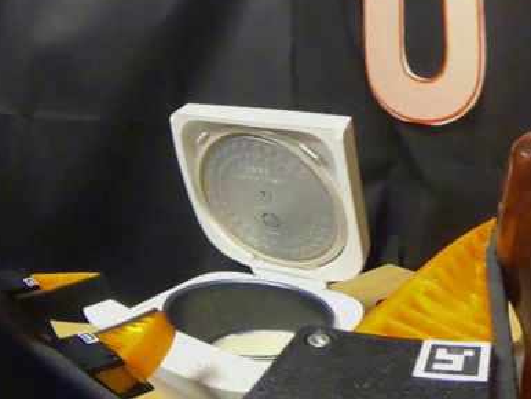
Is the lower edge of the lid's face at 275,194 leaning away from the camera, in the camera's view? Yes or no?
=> Yes.
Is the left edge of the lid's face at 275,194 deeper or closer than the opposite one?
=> Deeper.
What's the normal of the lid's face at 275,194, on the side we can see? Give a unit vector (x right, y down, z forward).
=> [-0.42, 0.43, -0.80]
